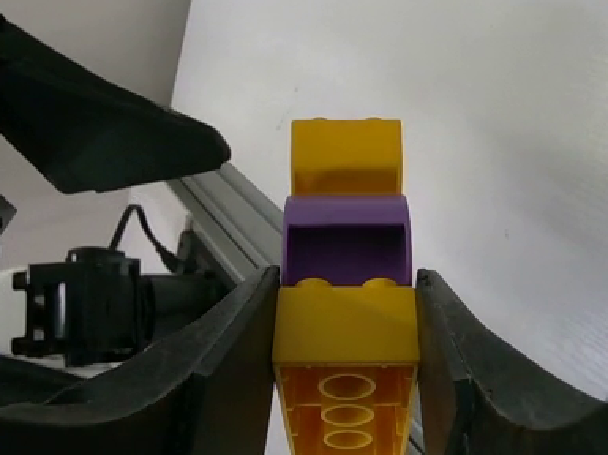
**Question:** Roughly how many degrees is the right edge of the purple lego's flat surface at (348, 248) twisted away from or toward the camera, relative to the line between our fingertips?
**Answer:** 4° away.

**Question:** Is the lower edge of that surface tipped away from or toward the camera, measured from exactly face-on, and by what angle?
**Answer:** 8° toward.

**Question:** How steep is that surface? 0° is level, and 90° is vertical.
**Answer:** 56°.

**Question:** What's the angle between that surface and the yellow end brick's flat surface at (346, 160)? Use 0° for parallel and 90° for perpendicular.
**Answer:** 7°.

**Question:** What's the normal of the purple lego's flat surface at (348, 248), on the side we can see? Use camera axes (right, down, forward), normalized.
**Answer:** (-0.05, -0.17, -0.98)

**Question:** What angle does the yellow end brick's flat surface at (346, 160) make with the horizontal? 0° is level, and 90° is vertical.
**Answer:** 57°.

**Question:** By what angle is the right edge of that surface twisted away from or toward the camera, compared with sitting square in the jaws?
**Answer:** 5° away.

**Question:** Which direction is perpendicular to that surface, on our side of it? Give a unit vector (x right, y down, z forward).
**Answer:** (-0.03, -0.06, -1.00)

